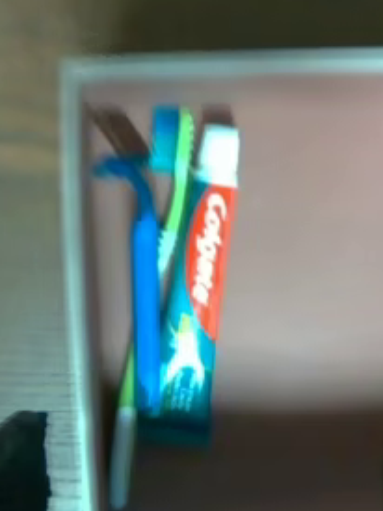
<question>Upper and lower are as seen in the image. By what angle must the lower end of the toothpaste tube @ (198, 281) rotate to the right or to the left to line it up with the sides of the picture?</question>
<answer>turn it right by 8 degrees</answer>
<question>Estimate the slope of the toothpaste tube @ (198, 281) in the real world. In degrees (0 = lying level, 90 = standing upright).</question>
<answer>4 degrees</answer>
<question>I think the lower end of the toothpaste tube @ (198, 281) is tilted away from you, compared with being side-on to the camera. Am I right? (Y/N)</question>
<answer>Y</answer>
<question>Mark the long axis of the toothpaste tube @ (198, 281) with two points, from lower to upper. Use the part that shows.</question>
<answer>(176, 442) and (219, 125)</answer>
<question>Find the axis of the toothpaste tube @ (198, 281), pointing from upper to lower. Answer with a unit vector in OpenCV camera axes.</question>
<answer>x=-0.13, y=0.98, z=0.13</answer>
